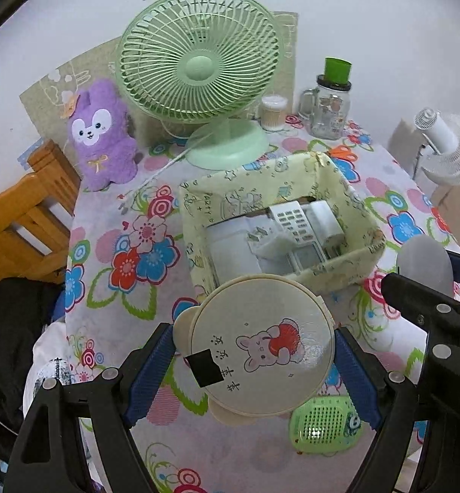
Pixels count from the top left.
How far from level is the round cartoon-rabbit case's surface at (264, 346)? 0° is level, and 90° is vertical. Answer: 11 degrees
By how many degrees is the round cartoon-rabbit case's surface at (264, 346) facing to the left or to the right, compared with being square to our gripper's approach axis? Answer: 2 degrees to the left
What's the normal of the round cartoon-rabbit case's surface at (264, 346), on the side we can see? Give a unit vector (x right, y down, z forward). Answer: (-0.10, -0.34, -0.93)
